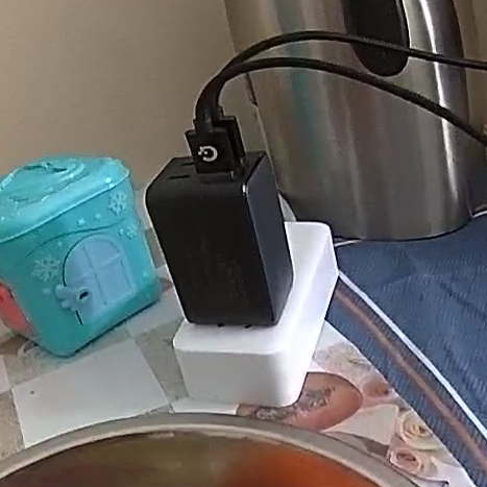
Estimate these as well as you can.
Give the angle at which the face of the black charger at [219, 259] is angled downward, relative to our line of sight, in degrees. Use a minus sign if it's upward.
33
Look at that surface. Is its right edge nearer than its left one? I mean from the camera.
yes
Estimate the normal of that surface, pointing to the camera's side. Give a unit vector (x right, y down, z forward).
[-0.20, 0.50, -0.84]
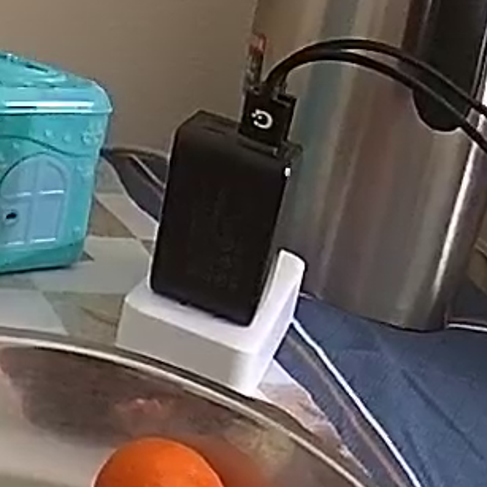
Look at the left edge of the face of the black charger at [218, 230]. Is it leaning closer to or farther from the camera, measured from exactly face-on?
farther from the camera
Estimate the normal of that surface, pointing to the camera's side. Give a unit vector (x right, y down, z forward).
[-0.19, 0.31, -0.93]
